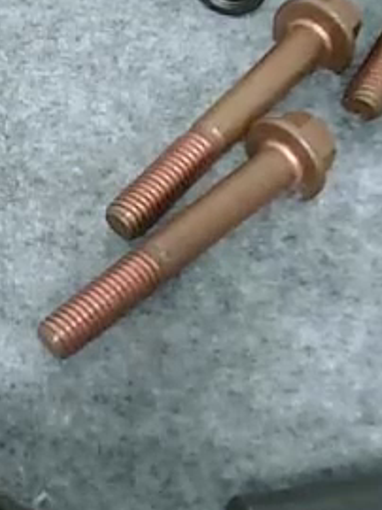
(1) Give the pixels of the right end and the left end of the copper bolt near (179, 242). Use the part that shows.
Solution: (327, 127) and (46, 346)
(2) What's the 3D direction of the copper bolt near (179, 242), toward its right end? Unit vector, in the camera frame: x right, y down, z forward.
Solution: (0.71, -0.58, 0.40)
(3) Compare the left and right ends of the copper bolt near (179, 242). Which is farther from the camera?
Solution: right
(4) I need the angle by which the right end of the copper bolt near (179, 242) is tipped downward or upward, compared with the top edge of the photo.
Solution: 38 degrees up
